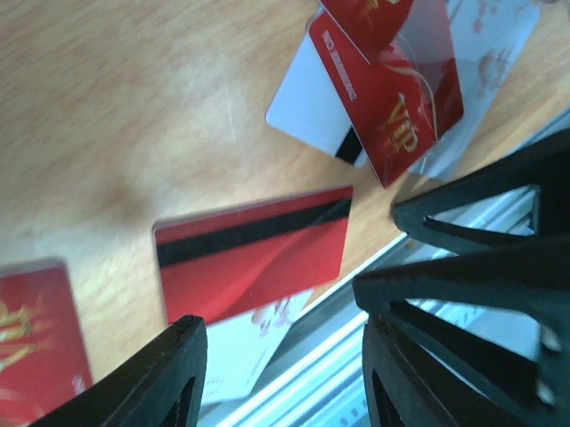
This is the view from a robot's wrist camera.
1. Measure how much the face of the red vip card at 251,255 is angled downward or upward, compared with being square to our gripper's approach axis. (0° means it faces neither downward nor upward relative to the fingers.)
downward by 6 degrees
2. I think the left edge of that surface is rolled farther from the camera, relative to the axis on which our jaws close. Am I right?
no
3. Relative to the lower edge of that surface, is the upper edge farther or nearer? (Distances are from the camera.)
nearer
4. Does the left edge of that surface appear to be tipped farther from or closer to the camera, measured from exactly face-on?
closer to the camera
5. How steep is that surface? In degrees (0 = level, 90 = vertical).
1 degree
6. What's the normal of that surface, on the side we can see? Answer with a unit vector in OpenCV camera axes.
(0.50, 0.47, -0.73)
